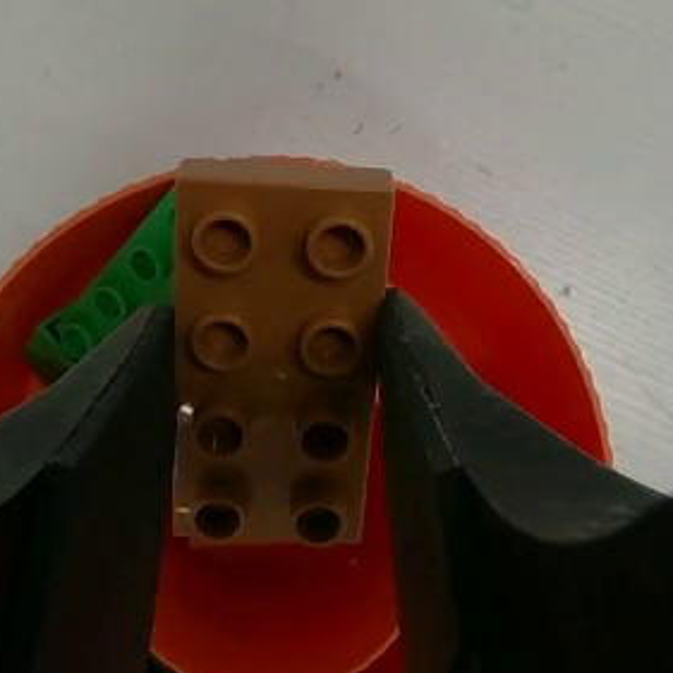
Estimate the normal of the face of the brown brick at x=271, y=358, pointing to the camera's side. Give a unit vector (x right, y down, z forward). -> x=0.04, y=0.44, z=-0.90
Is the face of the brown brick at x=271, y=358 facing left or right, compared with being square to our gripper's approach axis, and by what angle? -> right by 2 degrees
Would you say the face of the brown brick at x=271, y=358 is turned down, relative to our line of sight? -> yes
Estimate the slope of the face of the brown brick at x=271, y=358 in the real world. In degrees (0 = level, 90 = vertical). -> 28 degrees
